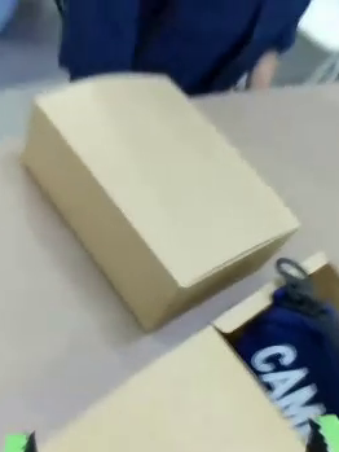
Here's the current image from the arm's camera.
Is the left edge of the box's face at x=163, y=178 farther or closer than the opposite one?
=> Closer.
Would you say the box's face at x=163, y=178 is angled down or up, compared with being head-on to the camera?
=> Up.
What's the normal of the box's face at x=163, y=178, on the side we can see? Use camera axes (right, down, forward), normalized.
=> (0.37, -0.60, -0.71)
